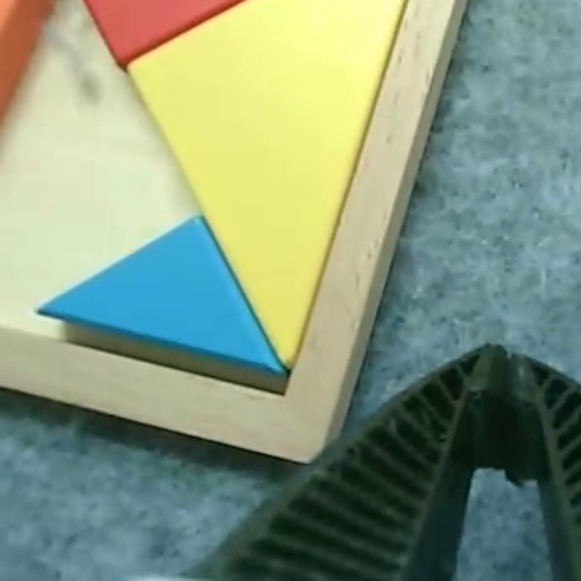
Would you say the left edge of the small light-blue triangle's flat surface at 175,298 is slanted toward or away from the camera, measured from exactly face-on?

Away

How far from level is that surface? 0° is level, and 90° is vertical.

1°

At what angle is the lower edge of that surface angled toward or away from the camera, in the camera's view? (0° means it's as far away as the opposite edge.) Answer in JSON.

{"direction": "toward", "degrees": 8}

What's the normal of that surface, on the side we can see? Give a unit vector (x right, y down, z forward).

(-0.32, -0.12, -0.94)

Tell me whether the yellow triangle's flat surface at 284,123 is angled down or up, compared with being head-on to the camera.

Up

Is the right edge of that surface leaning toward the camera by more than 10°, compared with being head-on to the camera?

Yes

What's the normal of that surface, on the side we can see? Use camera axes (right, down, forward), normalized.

(-0.31, -0.13, -0.94)

